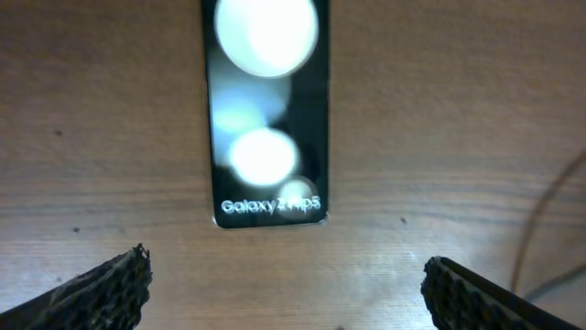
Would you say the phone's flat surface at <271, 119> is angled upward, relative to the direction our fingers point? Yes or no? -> Yes.
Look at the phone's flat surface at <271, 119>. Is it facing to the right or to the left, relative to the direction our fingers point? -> Right.
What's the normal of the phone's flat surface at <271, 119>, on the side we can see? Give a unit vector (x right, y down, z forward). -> (0.14, 0.17, -0.98)
